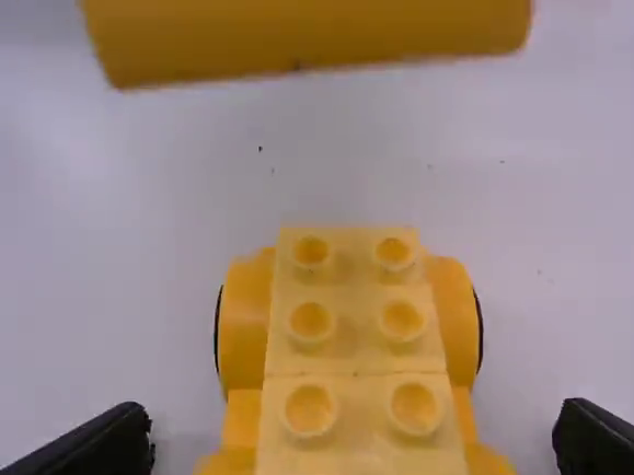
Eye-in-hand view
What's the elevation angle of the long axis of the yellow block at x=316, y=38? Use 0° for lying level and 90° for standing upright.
4°
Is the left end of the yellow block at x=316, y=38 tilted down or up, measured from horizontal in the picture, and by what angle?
down by 4°
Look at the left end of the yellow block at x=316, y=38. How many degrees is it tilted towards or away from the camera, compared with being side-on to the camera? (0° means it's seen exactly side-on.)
0°
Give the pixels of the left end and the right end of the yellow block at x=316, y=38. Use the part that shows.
x=96, y=53 and x=529, y=26
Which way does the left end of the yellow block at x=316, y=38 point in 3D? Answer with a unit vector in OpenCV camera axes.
[-1.00, 0.09, 0.03]
